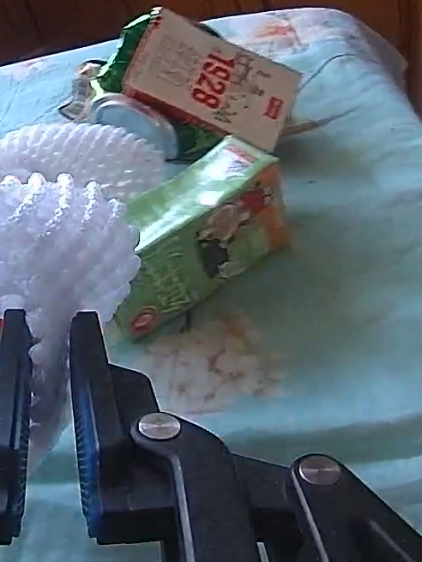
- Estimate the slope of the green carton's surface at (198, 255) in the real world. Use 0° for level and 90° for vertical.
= 89°
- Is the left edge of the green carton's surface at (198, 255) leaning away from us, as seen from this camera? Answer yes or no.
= no
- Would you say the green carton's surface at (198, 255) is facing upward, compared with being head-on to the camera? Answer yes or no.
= no
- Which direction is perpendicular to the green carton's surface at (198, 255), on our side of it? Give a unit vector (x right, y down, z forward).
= x=0.54, y=0.58, z=-0.61
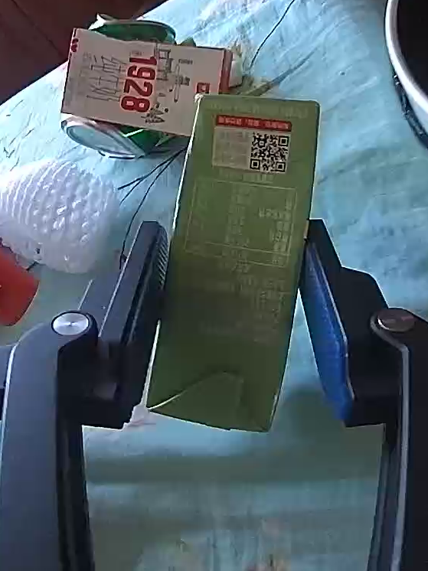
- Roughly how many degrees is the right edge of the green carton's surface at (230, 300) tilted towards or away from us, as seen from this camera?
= 7° towards
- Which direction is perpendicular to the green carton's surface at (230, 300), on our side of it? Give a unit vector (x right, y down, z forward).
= x=-0.15, y=0.00, z=-0.99
